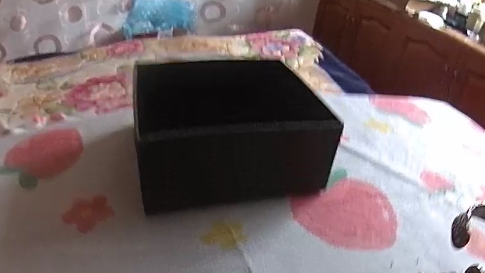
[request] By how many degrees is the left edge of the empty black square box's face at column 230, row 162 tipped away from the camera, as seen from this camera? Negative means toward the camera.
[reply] -18
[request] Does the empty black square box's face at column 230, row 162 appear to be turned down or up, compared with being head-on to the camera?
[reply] down
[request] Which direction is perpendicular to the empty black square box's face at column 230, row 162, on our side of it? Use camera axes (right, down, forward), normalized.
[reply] x=0.27, y=0.51, z=-0.82
